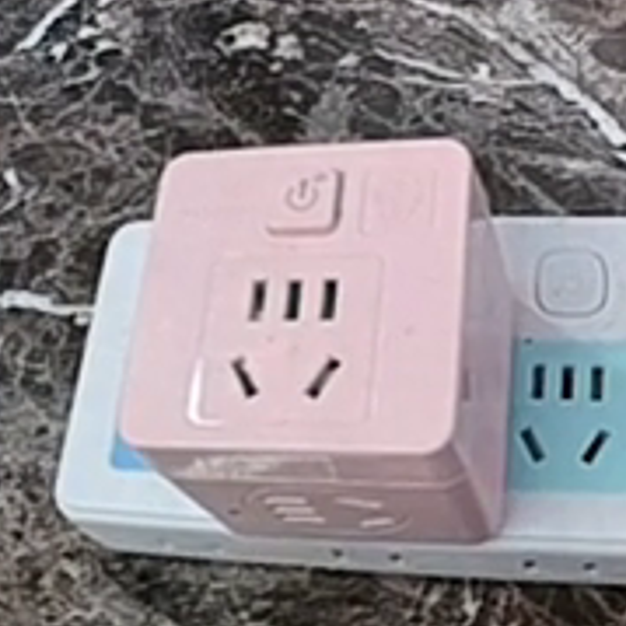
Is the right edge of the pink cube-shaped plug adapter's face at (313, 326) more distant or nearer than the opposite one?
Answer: Nearer.
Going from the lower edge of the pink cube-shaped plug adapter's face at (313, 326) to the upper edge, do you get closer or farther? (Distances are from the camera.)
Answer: Farther.
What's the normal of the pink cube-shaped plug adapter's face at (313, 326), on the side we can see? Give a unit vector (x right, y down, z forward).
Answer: [-0.26, -0.41, -0.87]
